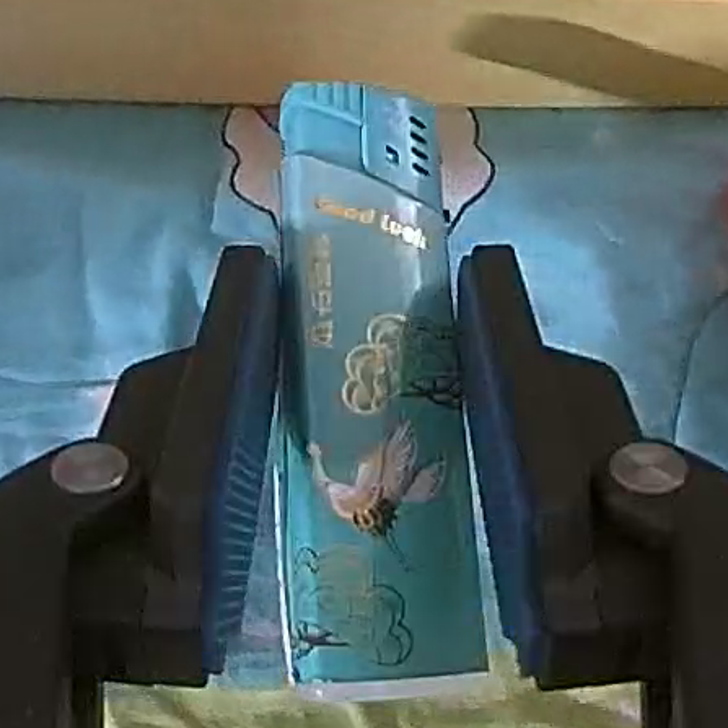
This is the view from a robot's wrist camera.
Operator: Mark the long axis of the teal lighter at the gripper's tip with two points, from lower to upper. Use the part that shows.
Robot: x=381, y=683 and x=362, y=81
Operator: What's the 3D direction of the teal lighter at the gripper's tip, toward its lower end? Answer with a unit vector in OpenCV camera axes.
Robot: (0.03, 0.94, -0.33)
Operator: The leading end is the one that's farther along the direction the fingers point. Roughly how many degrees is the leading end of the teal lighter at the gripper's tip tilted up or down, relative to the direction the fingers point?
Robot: 35° up
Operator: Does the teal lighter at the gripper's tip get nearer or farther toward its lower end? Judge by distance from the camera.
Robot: nearer
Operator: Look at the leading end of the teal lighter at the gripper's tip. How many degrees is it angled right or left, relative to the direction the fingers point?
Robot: 2° left
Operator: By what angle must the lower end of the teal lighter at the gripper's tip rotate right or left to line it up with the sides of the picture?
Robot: turn it 2° left
